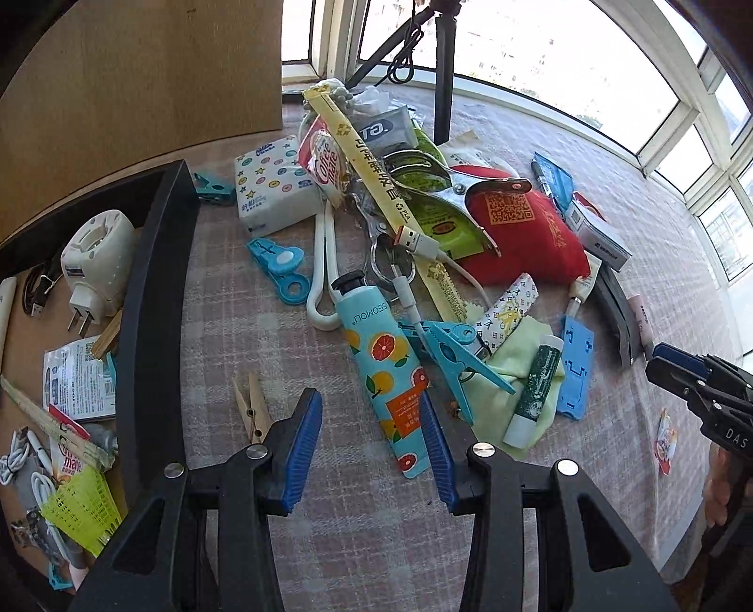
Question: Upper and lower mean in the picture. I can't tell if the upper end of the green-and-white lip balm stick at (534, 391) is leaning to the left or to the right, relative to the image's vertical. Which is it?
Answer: to the right

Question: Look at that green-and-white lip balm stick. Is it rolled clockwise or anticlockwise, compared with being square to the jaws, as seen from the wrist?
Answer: clockwise

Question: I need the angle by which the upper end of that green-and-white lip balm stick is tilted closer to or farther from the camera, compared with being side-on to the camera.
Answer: farther from the camera by 6°

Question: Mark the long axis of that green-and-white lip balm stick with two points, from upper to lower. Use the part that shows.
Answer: (553, 335) and (511, 446)

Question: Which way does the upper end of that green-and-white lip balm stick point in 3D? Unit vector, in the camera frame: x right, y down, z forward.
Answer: (0.41, -0.90, 0.16)

